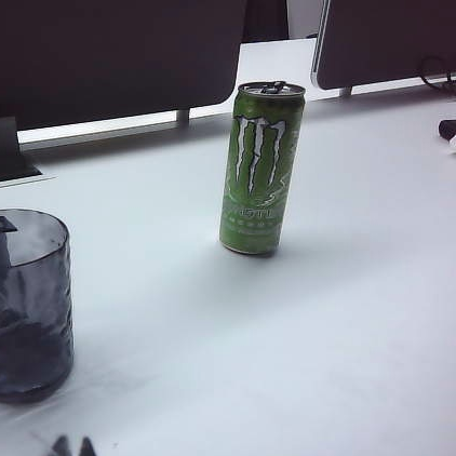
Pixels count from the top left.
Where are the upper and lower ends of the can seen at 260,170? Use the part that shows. 277,81 and 244,253
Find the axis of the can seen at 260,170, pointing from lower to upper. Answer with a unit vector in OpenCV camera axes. (0.13, -0.88, -0.45)
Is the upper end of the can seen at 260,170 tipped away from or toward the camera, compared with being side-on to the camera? toward
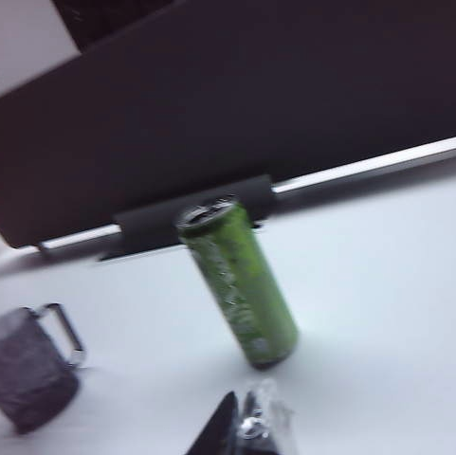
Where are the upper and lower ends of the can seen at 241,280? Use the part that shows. 205,201 and 278,361
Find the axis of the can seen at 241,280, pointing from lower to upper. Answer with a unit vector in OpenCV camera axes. (-0.38, -0.86, -0.35)
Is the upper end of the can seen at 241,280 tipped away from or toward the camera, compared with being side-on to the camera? toward
